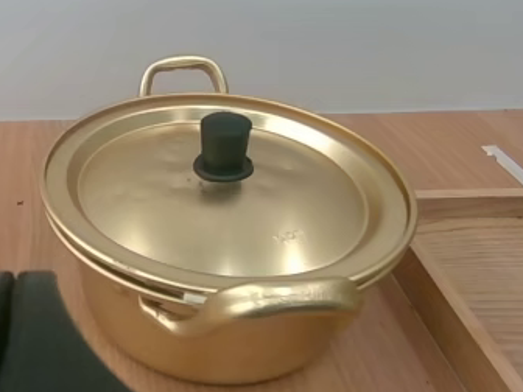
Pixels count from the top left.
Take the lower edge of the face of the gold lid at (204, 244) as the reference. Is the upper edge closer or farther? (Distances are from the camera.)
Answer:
Farther
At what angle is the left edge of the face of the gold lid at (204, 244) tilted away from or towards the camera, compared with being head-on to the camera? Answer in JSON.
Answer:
{"direction": "towards", "degrees": 10}
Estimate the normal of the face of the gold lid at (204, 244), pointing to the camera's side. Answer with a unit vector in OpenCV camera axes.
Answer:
x=0.15, y=-0.82, z=-0.55
